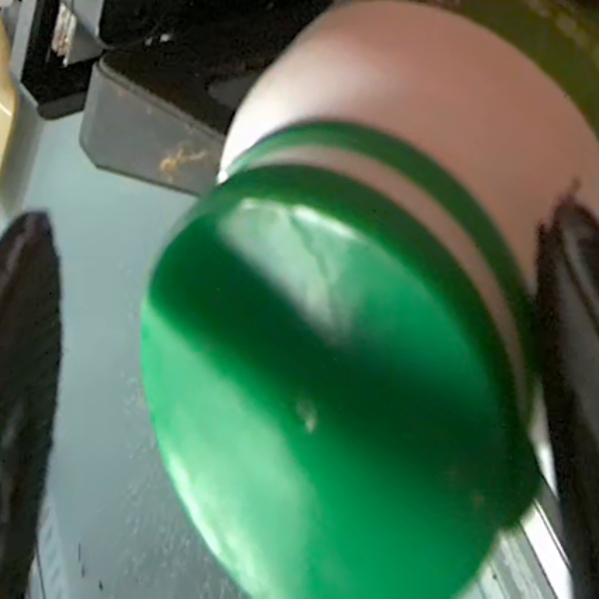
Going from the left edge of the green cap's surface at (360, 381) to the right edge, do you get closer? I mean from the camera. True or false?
true
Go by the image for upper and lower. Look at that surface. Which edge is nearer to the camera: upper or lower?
the upper edge
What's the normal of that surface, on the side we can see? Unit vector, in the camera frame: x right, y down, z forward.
[-0.29, 0.40, -0.87]
